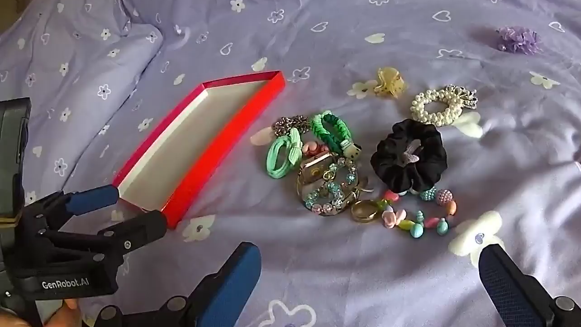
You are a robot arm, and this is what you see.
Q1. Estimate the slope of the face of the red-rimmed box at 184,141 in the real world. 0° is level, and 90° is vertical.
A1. 2°.

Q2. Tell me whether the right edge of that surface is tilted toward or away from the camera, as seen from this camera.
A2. Toward.

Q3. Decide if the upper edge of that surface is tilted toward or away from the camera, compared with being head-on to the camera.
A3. Away.

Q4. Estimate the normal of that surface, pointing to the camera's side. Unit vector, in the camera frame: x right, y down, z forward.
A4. [-0.37, -0.67, -0.64]

